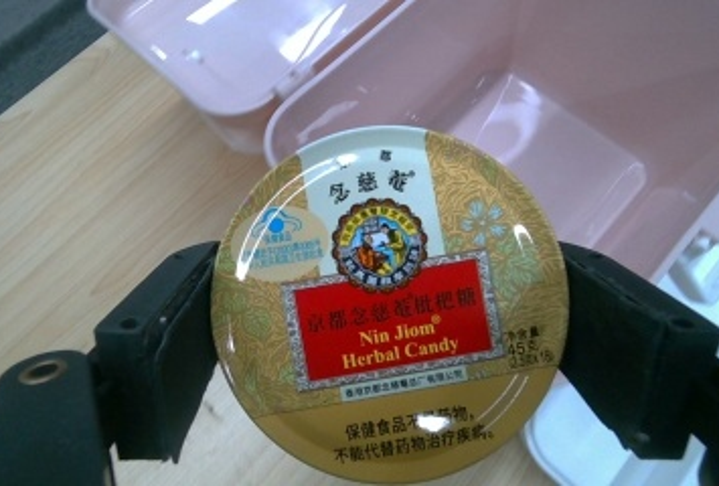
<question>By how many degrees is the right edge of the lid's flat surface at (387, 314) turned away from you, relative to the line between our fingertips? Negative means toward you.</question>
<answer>-1</answer>
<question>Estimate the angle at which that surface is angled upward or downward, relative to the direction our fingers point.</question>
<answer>20° up</answer>
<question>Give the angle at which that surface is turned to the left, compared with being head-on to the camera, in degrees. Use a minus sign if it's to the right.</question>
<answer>-5</answer>
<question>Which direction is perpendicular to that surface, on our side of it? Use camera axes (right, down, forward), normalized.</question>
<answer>(0.03, -0.05, -1.00)</answer>
